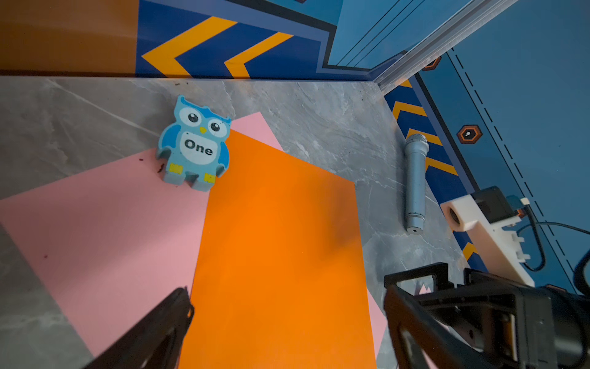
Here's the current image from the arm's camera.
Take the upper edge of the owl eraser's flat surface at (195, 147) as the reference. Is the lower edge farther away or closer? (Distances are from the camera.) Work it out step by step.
Normal (right, down, forward): [0.62, -0.32, -0.72]
Result: closer
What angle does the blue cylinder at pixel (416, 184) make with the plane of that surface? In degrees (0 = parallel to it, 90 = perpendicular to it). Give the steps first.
Ends: upper (418, 133); lower (414, 234)
Axis, lower to upper (right, down, forward): [0.35, -0.77, 0.54]
Other normal: [0.62, -0.32, -0.72]
Result: 4°
